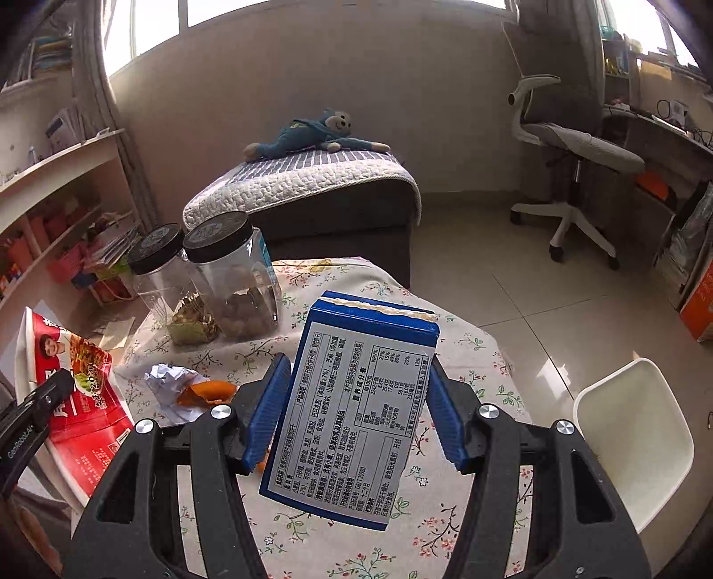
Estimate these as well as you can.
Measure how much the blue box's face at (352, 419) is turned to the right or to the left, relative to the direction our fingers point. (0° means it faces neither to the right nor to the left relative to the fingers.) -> to the left by 7 deg
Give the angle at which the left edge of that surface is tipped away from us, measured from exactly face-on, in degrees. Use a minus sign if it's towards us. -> 6
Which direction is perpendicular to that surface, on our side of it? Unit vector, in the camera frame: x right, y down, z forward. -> [-0.09, -0.45, -0.89]
